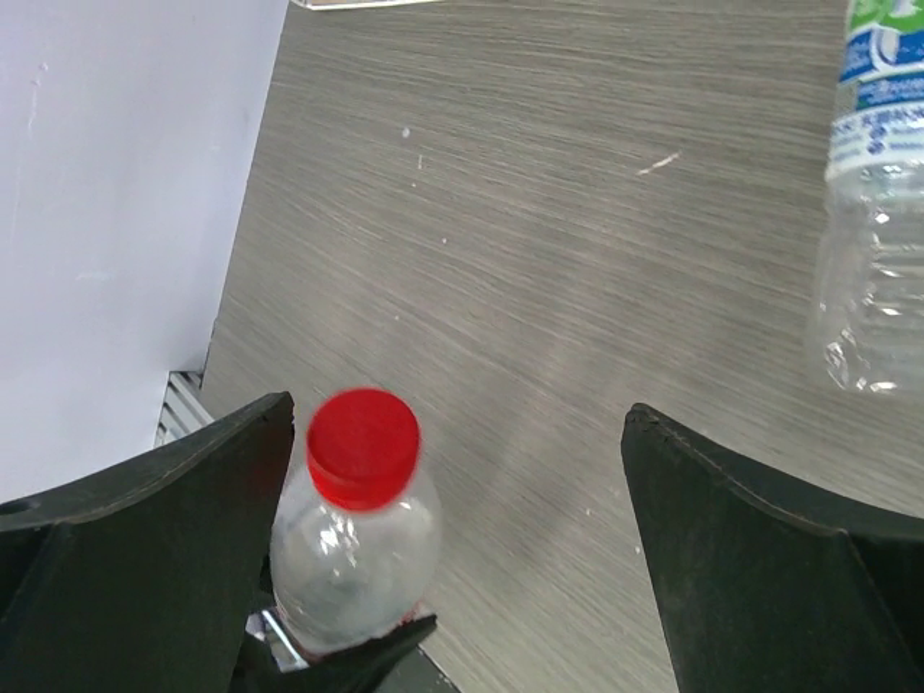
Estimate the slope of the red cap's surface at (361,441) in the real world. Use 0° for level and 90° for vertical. 58°.
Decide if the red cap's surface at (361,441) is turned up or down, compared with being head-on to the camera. Up.
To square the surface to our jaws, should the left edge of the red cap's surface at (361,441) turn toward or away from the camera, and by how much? Turn it away from the camera by 7°.
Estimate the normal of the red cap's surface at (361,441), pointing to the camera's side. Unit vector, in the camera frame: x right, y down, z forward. (0.12, -0.61, -0.79)
